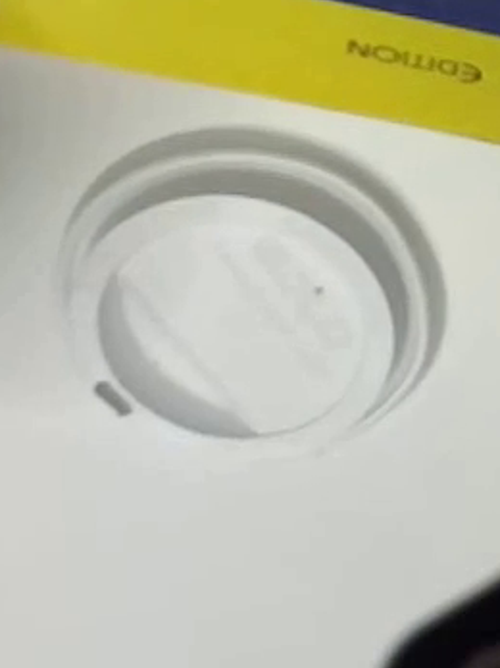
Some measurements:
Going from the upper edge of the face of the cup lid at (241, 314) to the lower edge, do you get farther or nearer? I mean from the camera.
farther
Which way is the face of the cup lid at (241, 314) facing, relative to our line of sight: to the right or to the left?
left
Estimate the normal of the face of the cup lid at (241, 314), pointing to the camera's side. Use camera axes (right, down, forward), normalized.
x=-0.26, y=0.49, z=-0.83
